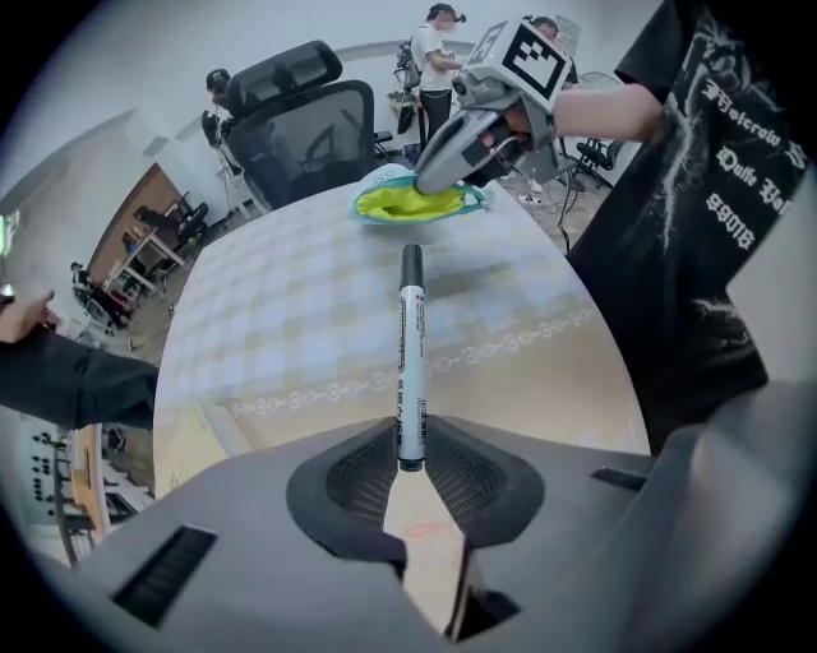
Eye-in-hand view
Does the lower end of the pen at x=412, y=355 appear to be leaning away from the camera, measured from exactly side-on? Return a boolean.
false
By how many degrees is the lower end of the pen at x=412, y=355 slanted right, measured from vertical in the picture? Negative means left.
0
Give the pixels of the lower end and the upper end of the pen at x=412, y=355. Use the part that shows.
x=411, y=471 and x=412, y=245
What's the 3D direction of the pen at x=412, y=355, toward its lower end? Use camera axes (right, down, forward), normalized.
[-0.01, 0.92, -0.39]
